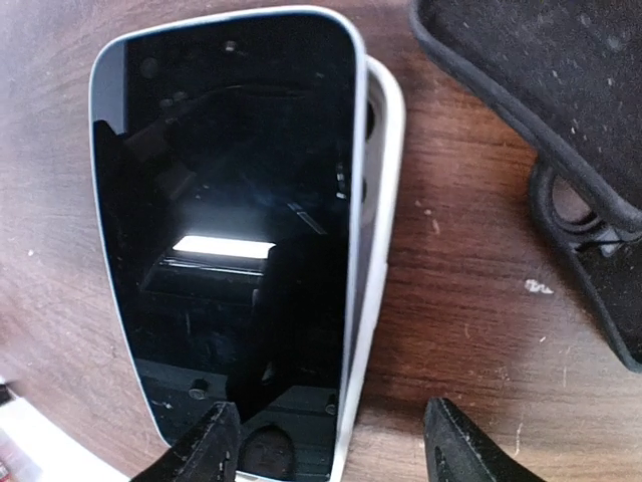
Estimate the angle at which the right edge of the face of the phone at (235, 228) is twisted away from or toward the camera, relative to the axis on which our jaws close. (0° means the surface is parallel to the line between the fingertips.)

9° toward

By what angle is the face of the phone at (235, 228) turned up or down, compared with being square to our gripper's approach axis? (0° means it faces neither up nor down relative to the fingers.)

6° up

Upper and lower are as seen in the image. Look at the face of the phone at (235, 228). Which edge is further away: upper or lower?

lower

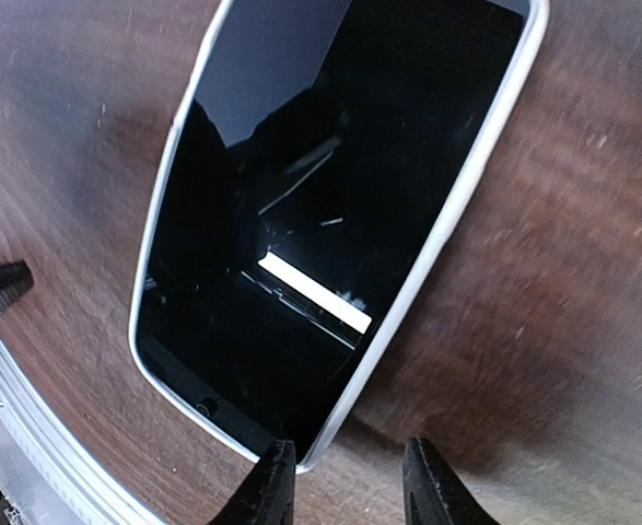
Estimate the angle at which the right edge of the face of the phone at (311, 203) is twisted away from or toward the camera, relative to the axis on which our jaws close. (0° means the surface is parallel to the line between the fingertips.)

18° toward

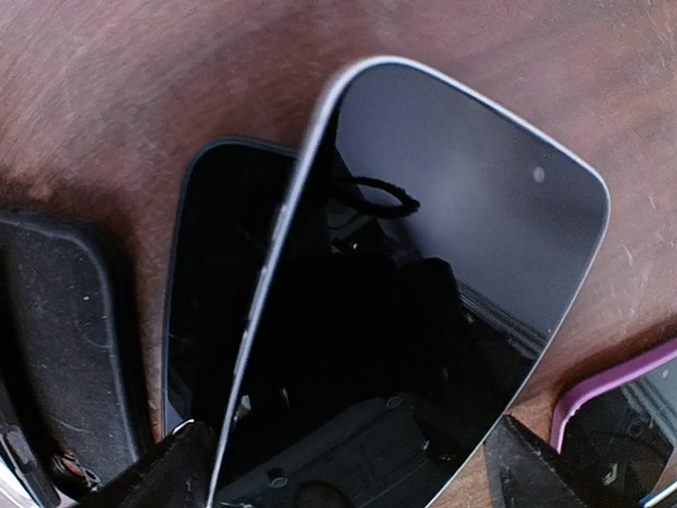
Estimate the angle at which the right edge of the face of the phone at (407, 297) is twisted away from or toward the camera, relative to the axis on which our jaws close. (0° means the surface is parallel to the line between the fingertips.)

4° away

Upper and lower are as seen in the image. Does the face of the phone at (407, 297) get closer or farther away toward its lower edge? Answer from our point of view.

farther away

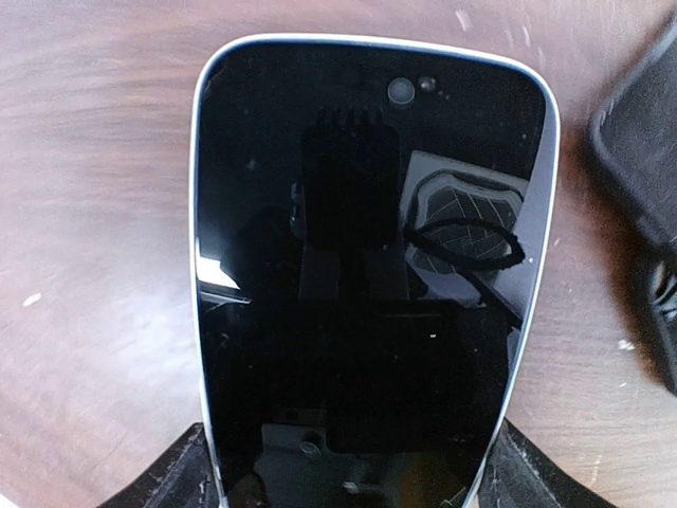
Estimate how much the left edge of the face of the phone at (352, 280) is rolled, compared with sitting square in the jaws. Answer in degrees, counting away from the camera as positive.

-1

